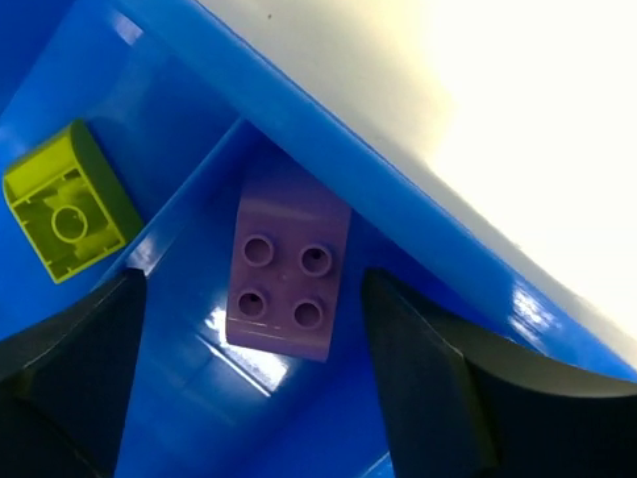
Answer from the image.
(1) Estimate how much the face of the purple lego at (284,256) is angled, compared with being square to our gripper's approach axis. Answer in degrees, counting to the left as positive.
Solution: 12
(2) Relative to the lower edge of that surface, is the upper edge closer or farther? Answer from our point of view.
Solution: Closer
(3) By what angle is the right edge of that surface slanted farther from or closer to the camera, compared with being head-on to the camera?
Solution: Closer by 6°
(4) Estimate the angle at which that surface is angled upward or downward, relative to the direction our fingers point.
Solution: Up by 41°
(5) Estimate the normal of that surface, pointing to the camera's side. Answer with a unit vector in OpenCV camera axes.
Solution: x=-0.04, y=0.20, z=-0.98
